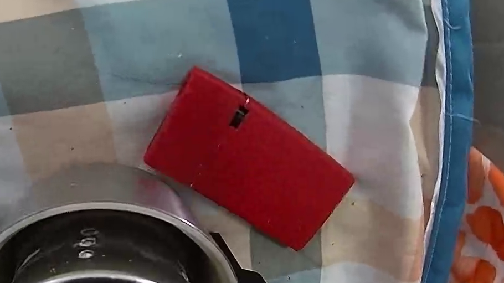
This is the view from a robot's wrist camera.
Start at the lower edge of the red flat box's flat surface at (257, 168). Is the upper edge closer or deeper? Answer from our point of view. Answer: closer
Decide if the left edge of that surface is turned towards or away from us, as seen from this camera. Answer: towards us
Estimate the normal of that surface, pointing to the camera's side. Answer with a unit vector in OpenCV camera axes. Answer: x=0.31, y=0.23, z=-0.92
